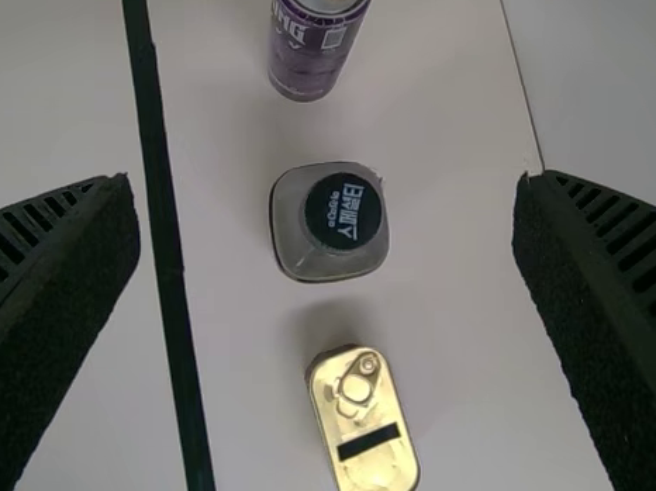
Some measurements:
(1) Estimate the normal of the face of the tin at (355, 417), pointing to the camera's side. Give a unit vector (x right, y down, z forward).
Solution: (0.10, -0.04, -0.99)
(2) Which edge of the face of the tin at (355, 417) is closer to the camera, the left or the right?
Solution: left
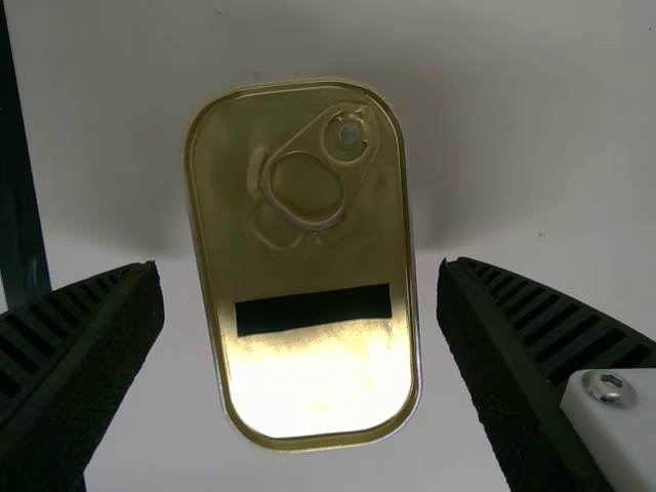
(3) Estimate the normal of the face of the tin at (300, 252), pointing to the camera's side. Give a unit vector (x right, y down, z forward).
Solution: (0.00, 0.21, -0.98)
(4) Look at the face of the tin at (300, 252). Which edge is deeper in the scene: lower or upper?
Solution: lower
